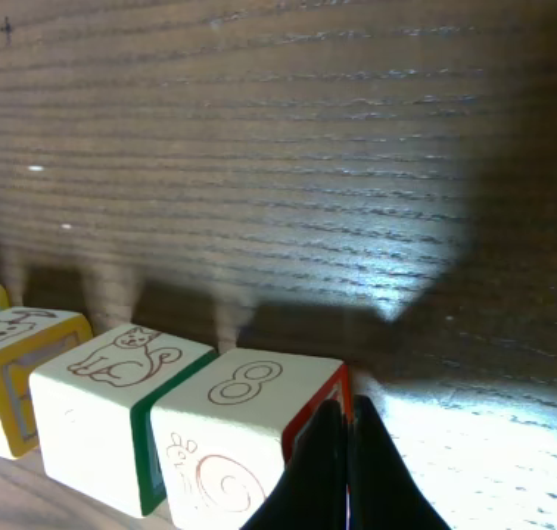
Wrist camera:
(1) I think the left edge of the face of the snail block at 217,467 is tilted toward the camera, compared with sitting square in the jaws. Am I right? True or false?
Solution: False.
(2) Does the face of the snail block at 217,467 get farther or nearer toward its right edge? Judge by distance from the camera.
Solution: Nearer.
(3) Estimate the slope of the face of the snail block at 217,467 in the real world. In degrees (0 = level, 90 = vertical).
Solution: 3 deg.
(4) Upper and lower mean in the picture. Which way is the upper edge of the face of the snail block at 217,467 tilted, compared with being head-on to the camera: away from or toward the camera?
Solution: Toward the camera.
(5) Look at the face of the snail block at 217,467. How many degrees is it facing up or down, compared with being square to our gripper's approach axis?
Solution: Up by 6 deg.
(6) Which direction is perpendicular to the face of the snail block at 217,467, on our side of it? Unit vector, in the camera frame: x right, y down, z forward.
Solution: x=-0.45, y=0.30, z=-0.84
